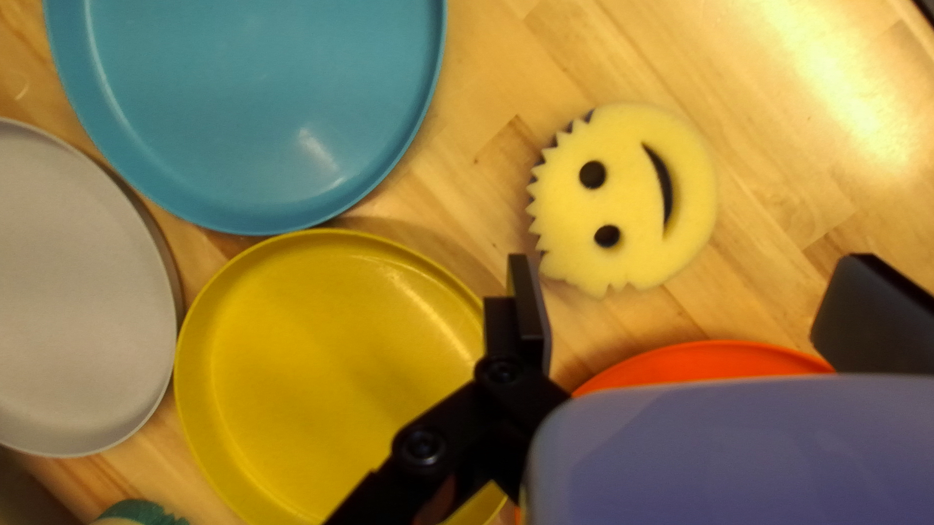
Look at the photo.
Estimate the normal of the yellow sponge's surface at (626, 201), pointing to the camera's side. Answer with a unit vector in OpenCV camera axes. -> (-0.15, 0.22, -0.96)
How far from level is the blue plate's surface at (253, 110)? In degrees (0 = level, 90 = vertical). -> 0 degrees
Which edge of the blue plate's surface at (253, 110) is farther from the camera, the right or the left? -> left
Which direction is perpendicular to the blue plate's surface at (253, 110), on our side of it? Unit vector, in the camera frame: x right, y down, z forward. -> (-0.15, 0.23, -0.96)
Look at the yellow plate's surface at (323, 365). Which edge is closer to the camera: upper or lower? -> upper
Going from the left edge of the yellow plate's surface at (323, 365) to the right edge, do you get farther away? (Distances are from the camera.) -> nope
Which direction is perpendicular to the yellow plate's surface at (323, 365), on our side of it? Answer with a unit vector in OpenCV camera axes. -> (-0.15, 0.23, -0.96)
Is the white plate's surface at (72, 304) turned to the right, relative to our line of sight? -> nope
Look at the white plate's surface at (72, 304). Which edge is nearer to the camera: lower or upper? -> upper
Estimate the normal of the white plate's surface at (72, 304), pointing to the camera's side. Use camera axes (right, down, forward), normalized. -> (-0.15, 0.23, -0.96)
